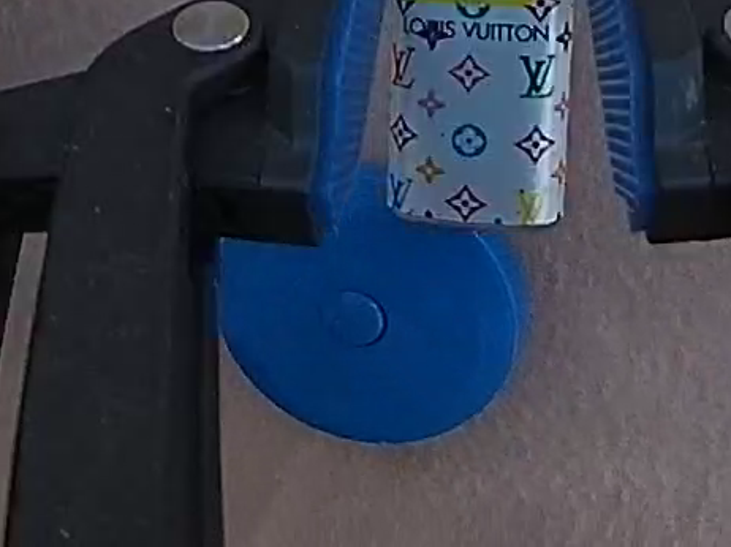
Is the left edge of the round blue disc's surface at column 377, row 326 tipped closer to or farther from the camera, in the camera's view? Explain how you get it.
Normal (right, down, forward): x=-0.28, y=0.31, z=-0.91
Result: Farther from the camera

